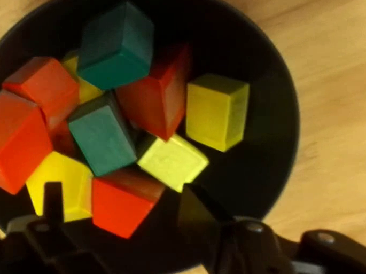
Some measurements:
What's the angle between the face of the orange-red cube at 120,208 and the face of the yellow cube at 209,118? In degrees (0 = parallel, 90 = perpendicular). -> 20 deg
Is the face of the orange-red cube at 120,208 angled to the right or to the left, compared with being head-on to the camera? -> left
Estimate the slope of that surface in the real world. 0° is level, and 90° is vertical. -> 21 deg
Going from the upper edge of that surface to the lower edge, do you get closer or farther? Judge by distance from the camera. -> farther
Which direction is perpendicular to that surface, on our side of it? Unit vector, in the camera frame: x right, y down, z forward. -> [-0.18, 0.41, -0.89]
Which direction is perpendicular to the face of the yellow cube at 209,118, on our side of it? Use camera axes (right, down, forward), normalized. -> [-0.50, 0.41, -0.76]
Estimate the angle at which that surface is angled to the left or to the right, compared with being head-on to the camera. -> 29 deg left
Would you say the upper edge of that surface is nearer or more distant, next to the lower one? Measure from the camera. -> nearer
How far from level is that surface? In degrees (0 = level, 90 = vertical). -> 40 deg
